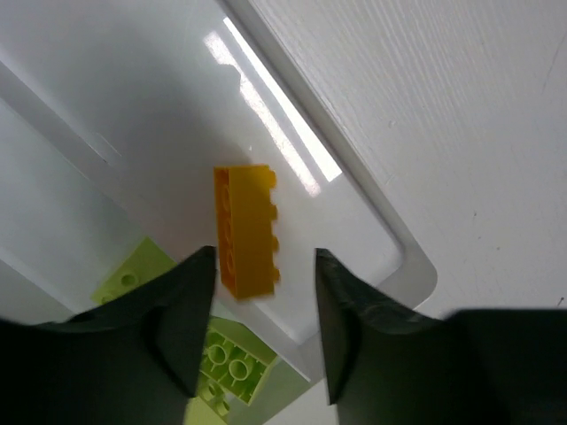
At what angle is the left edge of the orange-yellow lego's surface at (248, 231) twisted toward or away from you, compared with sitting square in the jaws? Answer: 20° toward me
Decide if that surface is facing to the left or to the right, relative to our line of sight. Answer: to the right
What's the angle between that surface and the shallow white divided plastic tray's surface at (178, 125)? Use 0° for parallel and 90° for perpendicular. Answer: 21°
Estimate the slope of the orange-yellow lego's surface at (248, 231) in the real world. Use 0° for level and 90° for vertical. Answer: 21°
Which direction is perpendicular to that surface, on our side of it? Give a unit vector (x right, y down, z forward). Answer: x=0.35, y=-0.03, z=-0.94
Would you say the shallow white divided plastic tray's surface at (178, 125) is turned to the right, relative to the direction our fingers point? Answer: yes
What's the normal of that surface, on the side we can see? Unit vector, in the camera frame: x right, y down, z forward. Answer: x=0.20, y=0.31, z=-0.93
